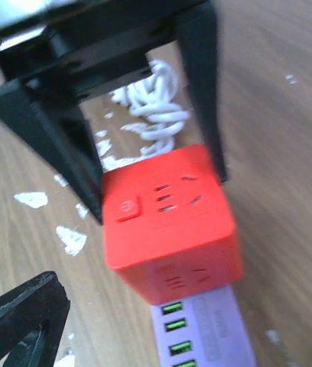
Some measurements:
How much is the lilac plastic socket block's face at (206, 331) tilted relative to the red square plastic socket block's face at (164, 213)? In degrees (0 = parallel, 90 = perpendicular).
2°
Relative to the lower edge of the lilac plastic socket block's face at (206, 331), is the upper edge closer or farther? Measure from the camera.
farther
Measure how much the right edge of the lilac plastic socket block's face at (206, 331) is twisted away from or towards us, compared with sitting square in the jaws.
towards us by 7°
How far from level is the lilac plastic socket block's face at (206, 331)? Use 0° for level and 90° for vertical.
0°
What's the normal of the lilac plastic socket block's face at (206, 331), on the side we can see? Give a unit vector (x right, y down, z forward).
x=-0.23, y=-0.57, z=-0.79
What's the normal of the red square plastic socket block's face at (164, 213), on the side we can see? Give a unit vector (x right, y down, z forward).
x=-0.26, y=-0.57, z=-0.78
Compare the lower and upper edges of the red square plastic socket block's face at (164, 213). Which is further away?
the upper edge
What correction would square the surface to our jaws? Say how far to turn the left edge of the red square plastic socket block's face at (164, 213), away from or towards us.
turn it towards us by 9°
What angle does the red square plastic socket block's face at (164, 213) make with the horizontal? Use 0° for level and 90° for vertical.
2°
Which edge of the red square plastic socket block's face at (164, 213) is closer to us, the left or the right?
the right edge
